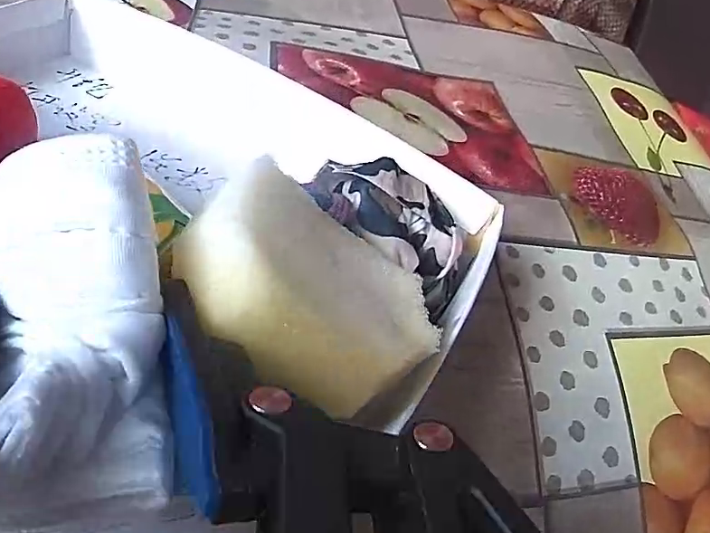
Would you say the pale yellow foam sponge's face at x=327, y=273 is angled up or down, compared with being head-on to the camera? up
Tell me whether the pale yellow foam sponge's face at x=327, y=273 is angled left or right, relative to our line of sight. right
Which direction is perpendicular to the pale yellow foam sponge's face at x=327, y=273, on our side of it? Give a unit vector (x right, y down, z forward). [0.63, -0.60, -0.50]
